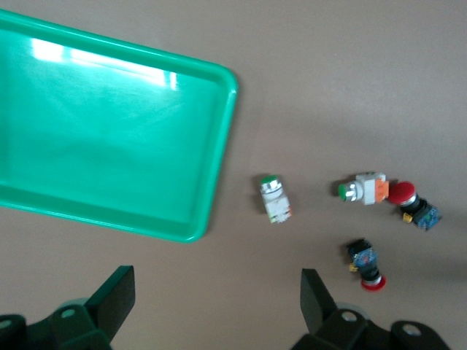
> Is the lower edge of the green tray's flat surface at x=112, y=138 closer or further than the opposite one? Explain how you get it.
Normal (right, down, forward): x=0.02, y=0.30, z=-0.95
Result: further
